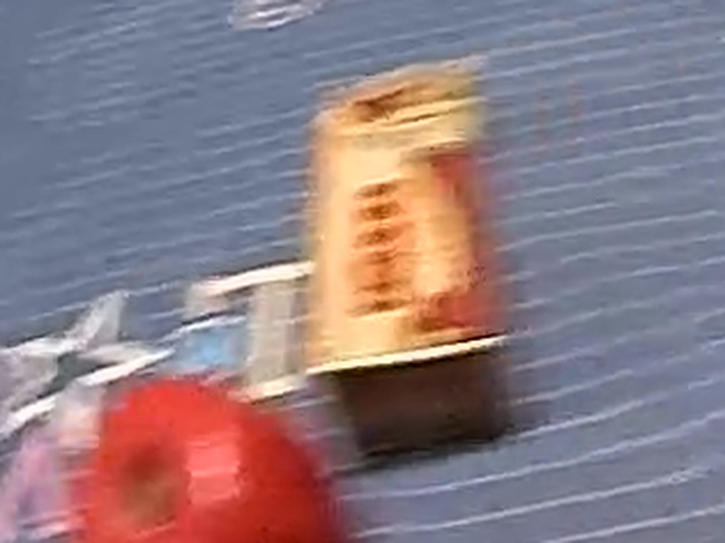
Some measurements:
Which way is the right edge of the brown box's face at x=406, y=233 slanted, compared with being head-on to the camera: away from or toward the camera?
toward the camera

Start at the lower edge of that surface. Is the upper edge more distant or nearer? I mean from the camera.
more distant

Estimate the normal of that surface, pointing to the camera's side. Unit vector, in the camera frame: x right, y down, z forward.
(-0.33, -0.76, -0.55)

